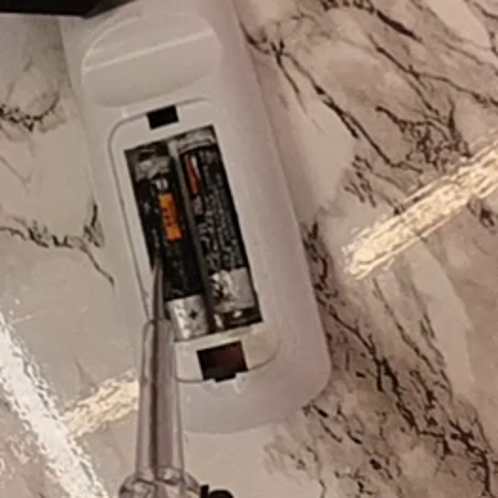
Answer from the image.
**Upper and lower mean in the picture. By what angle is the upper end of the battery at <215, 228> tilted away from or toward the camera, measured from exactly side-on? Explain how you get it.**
Ends: upper <188, 131>; lower <241, 326>
Axis, lower to upper (right, down, forward): x=-0.27, y=-0.96, z=0.06
Result: 6° away from the camera

